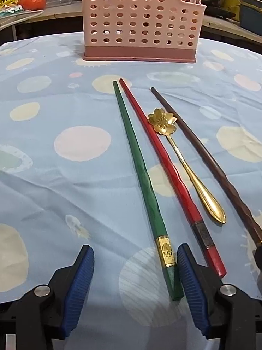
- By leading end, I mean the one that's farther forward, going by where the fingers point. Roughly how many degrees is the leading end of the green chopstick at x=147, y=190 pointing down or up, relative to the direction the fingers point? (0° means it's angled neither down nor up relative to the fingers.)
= Up by 40°.
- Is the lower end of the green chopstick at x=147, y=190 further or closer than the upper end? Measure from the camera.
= Closer.
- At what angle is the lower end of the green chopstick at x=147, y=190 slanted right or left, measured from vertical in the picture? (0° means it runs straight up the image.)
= Right by 16°.
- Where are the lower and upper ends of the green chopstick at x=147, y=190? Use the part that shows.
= x=178, y=299 and x=114, y=81
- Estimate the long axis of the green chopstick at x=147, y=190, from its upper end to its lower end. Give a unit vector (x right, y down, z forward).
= (0.19, 0.77, -0.61)
